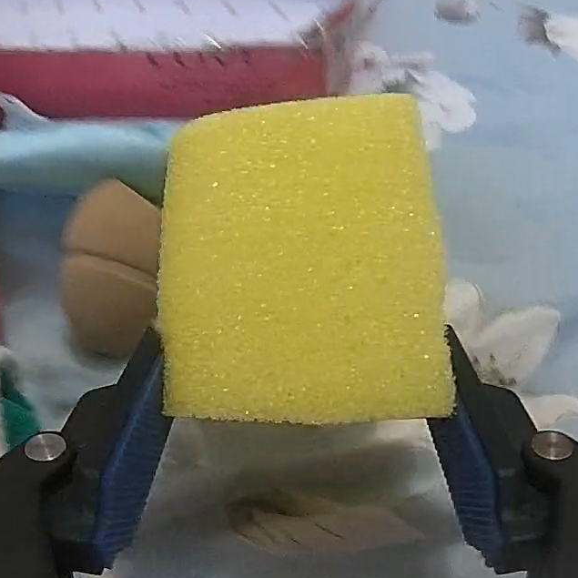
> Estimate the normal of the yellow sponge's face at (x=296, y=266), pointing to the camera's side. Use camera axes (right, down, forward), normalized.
(-0.15, -0.25, -0.96)
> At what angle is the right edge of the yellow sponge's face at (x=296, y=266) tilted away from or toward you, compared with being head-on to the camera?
Toward me by 9 degrees.
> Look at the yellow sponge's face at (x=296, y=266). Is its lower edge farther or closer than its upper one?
Closer.
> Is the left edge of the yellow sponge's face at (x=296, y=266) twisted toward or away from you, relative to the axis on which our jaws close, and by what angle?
Away from me by 8 degrees.
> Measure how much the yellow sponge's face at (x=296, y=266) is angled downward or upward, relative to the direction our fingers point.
Upward by 39 degrees.
